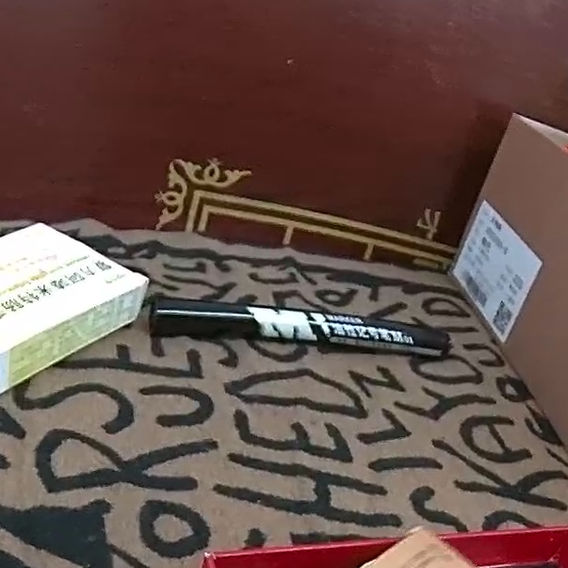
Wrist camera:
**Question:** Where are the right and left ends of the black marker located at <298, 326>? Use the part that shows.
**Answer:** <448, 347> and <147, 313>

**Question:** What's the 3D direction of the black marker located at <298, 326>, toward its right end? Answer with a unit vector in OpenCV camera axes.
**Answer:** [0.93, 0.12, 0.34]

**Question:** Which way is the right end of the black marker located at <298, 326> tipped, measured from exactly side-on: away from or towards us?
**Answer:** away

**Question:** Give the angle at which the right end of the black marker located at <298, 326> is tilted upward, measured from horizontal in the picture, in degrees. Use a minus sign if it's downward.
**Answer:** -7

